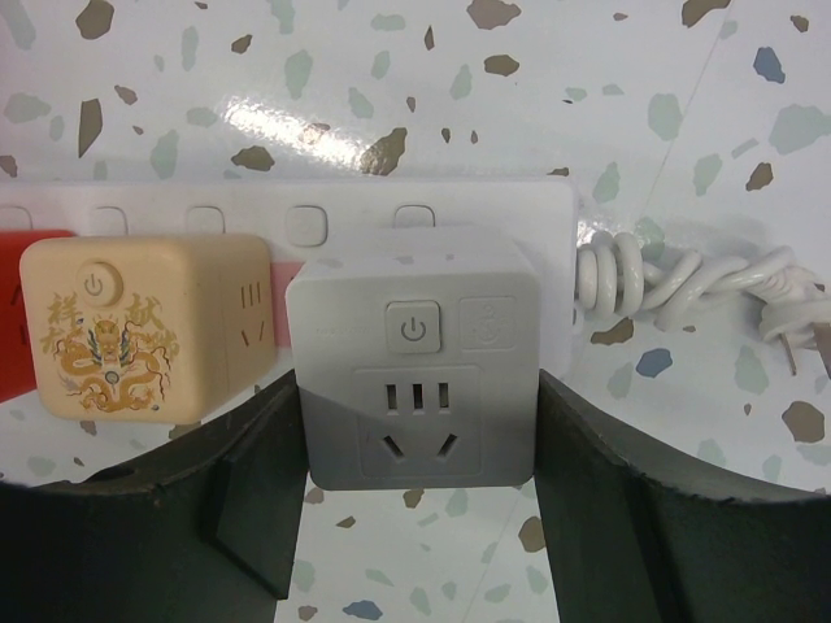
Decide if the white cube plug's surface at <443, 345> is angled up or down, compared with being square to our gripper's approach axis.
Up
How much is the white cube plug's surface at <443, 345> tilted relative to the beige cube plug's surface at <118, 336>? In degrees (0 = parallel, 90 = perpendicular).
9 degrees
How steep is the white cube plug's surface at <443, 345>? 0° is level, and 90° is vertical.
9 degrees
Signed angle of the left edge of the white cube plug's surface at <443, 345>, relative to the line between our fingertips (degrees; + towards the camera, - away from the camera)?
0
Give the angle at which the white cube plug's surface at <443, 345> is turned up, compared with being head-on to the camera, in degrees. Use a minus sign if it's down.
-20
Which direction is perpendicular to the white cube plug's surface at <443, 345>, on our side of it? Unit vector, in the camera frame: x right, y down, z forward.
x=-0.02, y=0.29, z=-0.96
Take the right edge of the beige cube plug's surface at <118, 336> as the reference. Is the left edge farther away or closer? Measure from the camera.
Farther away
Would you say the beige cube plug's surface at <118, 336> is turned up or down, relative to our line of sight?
Down
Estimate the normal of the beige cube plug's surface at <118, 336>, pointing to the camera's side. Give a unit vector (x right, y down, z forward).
x=-0.11, y=0.16, z=-0.98
